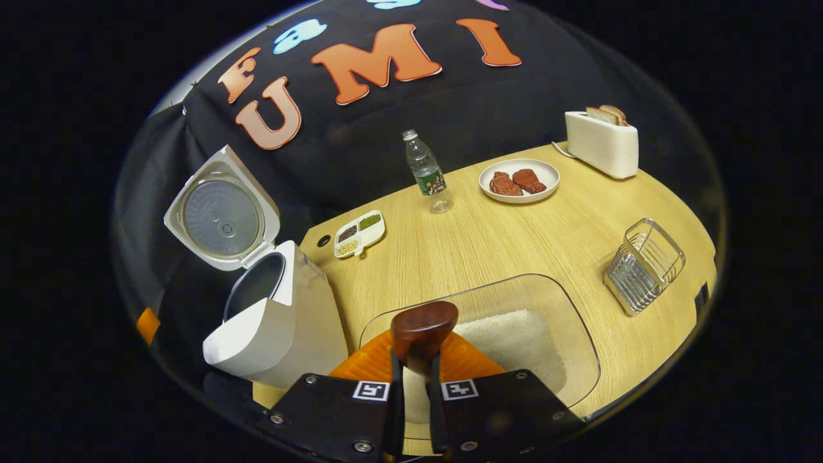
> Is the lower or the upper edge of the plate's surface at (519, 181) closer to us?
Lower.
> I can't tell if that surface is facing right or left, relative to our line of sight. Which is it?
Left.
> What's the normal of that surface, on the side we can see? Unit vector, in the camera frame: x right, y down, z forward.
[-0.42, -0.68, -0.60]
